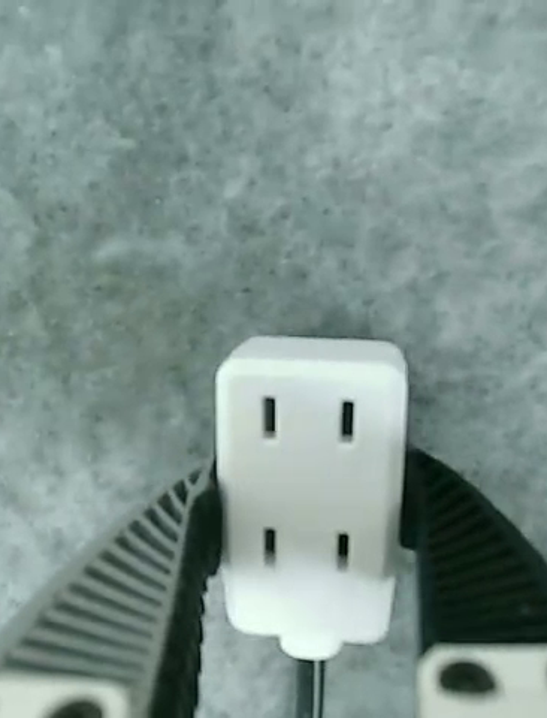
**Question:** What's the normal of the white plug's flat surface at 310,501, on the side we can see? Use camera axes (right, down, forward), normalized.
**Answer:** x=-0.18, y=0.29, z=-0.94

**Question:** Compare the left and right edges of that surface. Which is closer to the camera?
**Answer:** the right edge

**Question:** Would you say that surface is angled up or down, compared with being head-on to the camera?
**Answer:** down

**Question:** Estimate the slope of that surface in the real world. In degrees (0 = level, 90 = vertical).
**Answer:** 5°

